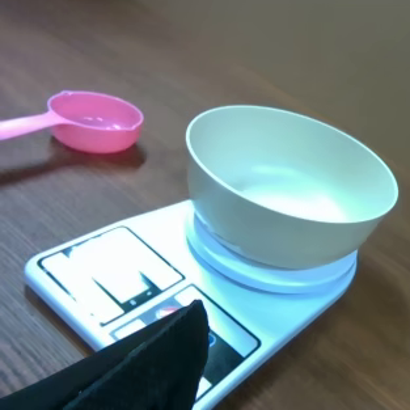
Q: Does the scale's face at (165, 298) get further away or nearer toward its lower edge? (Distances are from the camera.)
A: nearer
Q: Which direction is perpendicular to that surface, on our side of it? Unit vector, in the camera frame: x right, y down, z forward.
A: (0.10, -0.76, -0.65)
